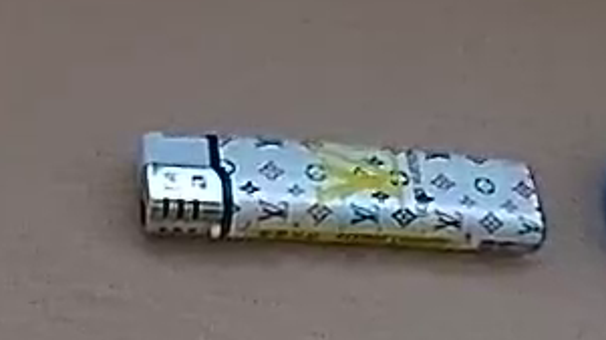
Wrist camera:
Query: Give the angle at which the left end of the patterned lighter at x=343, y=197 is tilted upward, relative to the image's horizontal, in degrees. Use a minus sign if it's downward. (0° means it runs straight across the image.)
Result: 4
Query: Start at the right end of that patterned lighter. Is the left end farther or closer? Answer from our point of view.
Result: Closer
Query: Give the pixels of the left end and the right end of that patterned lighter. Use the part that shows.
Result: x=136, y=187 and x=549, y=213
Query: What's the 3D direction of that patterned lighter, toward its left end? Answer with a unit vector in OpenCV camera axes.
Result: [-0.97, -0.07, -0.22]
